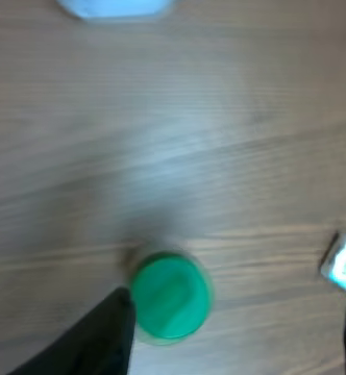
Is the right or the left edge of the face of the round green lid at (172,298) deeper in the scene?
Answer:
The right edge.
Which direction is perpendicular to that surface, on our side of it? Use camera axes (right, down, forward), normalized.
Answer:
[0.16, 0.01, -0.99]
